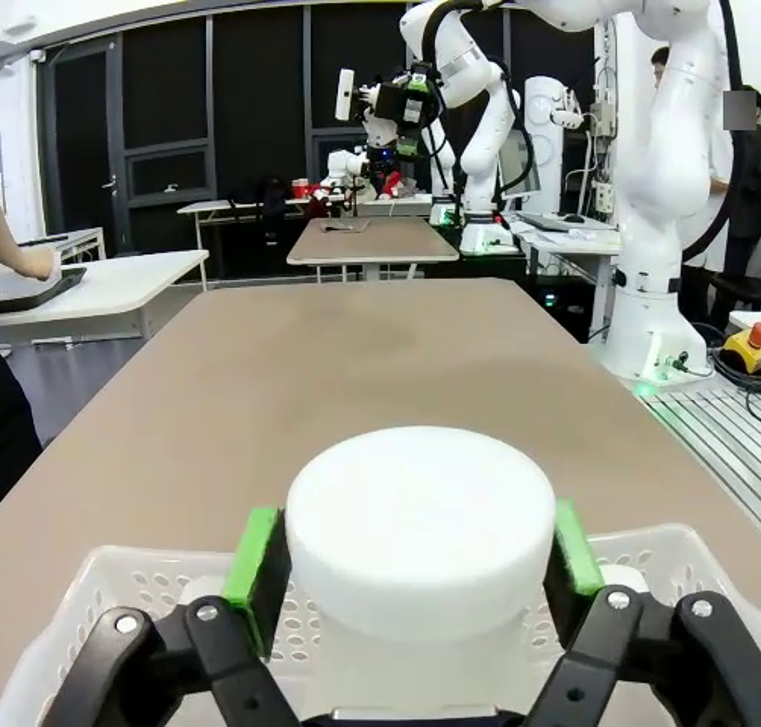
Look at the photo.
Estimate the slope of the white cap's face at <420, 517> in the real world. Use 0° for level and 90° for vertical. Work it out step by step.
Normal (right, down, forward): x=-0.03, y=-0.91, z=-0.41
Up: x=-0.02, y=-0.94, z=-0.35
Result: 4 degrees.
